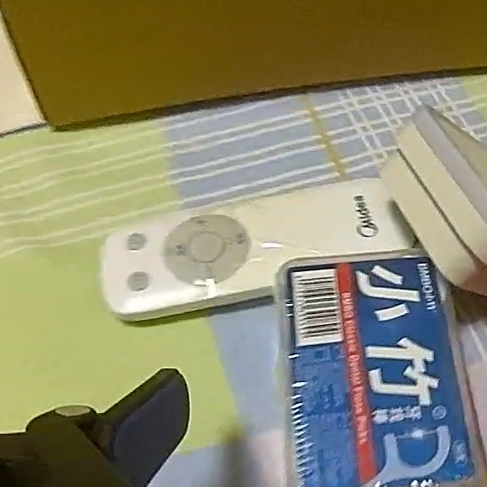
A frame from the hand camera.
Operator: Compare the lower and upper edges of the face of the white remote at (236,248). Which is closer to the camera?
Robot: the lower edge
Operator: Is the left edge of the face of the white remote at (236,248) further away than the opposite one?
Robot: yes
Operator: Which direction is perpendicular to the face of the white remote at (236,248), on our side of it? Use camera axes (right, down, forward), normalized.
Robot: (-0.11, -0.55, -0.83)
